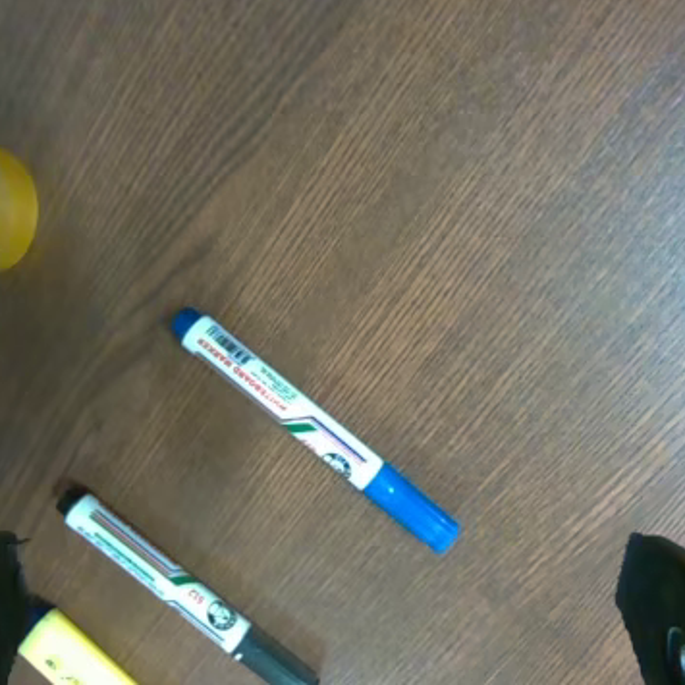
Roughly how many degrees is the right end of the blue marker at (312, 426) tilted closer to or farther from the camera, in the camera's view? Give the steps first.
Ends: right (452, 542); left (177, 313)
Axis, left to right (right, down, forward): (0.77, 0.63, -0.06)
Result: closer to the camera by 1°
